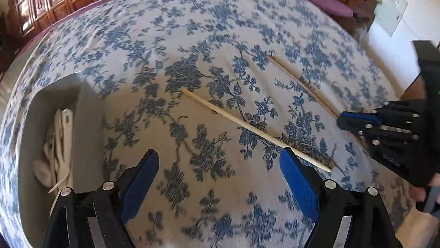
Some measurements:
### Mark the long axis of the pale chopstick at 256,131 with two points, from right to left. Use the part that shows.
331,170 and 181,90

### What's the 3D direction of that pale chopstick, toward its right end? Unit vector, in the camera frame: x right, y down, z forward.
(0.85, 0.48, -0.22)

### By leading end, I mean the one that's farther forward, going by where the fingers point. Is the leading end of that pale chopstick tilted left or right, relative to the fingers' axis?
left

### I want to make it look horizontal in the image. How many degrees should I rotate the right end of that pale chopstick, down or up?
turn it 28 deg up

